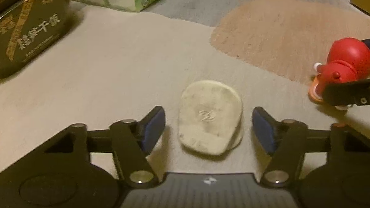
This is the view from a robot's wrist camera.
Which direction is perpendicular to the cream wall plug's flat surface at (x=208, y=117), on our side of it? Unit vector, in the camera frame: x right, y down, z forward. (-0.33, 0.05, -0.94)
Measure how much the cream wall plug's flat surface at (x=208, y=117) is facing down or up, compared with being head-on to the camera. down by 7°
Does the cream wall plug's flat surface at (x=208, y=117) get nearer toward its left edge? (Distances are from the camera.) no
